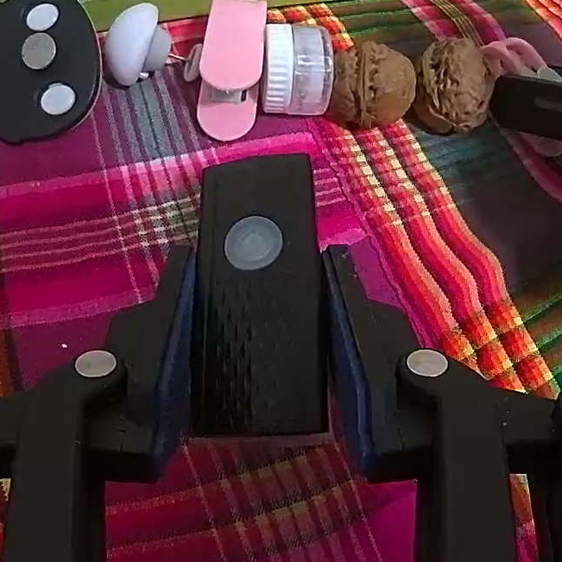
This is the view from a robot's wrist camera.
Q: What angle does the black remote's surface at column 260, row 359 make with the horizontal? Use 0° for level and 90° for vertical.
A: 19 degrees
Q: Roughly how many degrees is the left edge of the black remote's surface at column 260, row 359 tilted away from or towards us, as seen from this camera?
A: 7 degrees away
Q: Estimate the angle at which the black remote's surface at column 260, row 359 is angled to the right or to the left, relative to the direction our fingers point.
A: 11 degrees left
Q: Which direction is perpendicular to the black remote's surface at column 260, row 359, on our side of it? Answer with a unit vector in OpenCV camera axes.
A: [-0.08, -0.20, -0.98]
